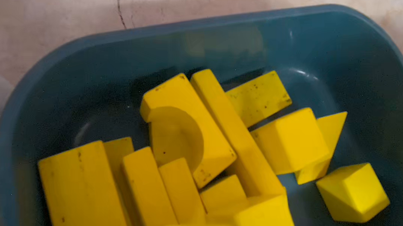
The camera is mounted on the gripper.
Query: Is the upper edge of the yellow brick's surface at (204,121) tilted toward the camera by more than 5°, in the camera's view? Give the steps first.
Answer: Normal (right, down, forward): (0.30, -0.29, -0.91)
Result: no
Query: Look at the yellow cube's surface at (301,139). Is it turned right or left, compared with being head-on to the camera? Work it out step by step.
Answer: Normal (right, down, forward): (0.33, -0.28, -0.90)
Result: right
